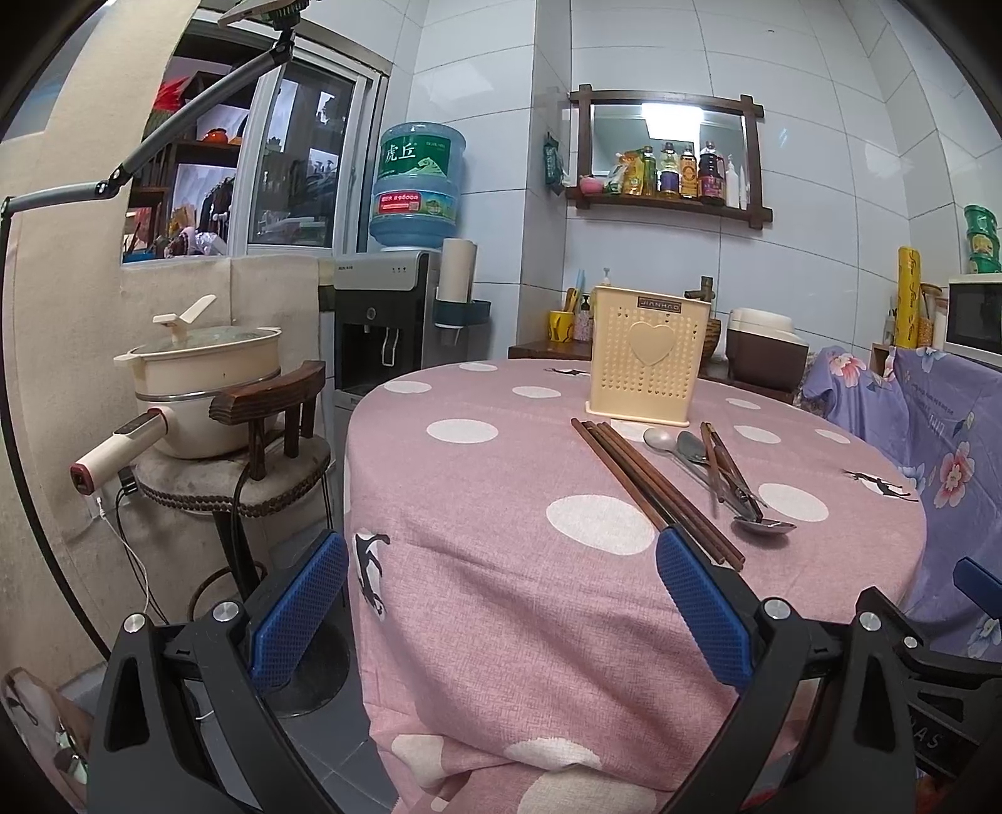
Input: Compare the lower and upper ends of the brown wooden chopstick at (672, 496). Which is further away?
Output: the upper end
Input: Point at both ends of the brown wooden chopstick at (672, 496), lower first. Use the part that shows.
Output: (739, 571) and (602, 422)
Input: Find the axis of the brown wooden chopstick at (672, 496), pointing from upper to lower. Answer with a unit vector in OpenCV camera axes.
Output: [0.08, 0.29, -0.95]
